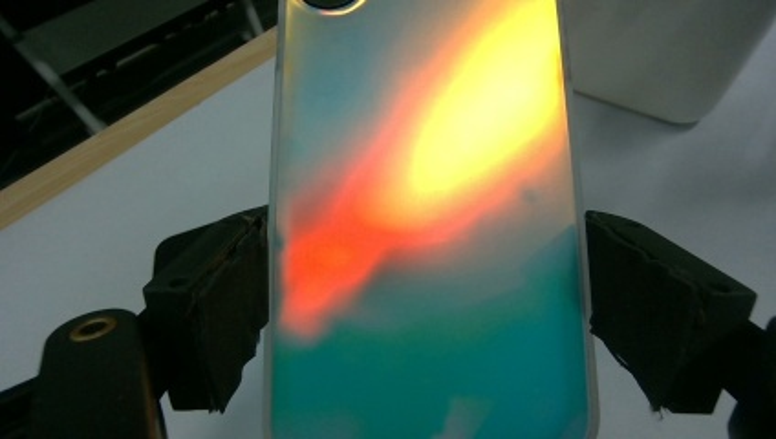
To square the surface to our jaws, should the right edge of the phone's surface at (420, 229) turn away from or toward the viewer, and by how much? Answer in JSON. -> {"turn": "toward", "degrees": 3}
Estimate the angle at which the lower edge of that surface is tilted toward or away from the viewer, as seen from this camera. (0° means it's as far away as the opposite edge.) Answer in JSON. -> {"direction": "toward", "degrees": 6}
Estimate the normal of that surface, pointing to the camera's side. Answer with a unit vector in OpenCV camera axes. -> (0.05, -0.13, -0.99)
